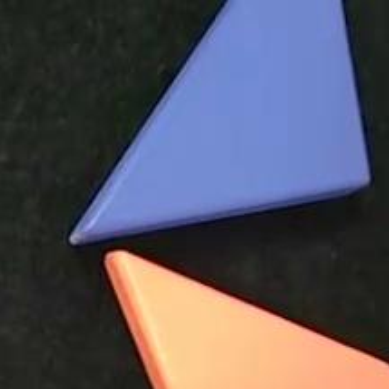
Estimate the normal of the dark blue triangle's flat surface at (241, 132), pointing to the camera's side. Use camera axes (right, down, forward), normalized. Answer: [0.30, -0.20, -0.93]
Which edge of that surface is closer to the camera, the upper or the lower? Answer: the lower edge
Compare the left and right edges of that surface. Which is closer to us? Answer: the left edge
